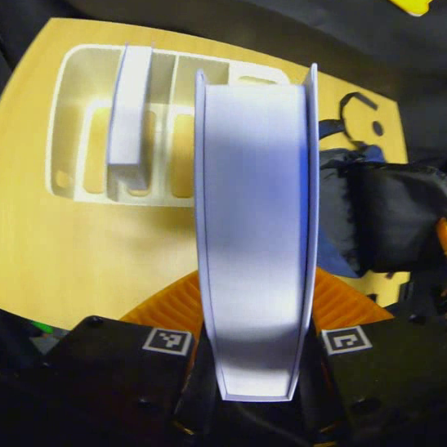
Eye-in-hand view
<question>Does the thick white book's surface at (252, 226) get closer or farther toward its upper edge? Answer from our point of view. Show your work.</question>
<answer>Normal (right, down, forward): [-0.07, 0.23, -0.97]
Result: closer</answer>
